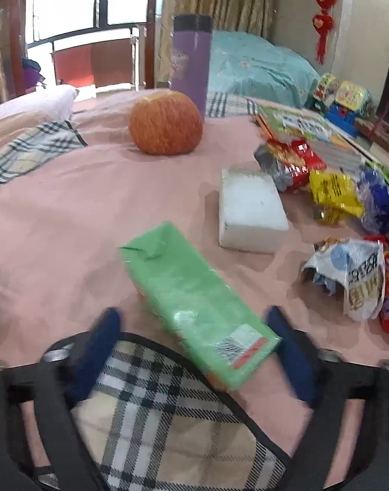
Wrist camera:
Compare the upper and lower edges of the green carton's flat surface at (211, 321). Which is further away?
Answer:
upper
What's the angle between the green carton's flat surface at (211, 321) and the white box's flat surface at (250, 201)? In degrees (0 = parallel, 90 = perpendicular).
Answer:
2°
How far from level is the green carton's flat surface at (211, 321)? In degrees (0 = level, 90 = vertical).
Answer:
3°
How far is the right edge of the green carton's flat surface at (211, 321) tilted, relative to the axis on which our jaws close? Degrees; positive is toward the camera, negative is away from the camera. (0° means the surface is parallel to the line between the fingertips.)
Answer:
-2
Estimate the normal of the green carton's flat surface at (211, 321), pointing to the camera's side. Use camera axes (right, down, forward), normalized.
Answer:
(0.06, -0.61, -0.79)
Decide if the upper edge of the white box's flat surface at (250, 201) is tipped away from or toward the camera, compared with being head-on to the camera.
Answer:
away
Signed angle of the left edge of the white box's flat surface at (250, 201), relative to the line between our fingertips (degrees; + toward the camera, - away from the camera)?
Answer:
1
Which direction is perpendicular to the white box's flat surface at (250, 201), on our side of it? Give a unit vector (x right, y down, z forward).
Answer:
(0.05, -0.64, -0.77)
